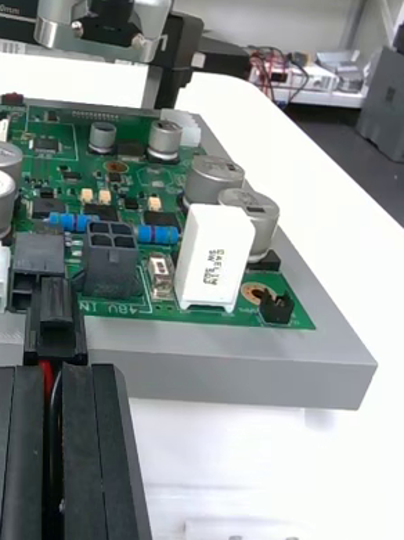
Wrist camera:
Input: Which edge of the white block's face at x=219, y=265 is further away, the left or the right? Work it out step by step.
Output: Normal (right, down, forward): x=0.21, y=0.52, z=-0.83
Result: Right.
